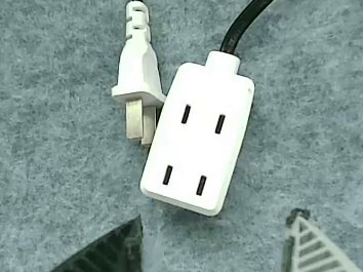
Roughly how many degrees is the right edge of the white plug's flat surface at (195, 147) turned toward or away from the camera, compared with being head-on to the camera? Toward by 3°.
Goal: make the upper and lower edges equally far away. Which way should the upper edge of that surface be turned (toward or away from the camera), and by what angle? Turn it toward the camera by 5°.
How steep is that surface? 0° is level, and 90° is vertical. 5°.
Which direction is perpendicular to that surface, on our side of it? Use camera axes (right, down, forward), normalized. [-0.08, -0.11, -0.99]
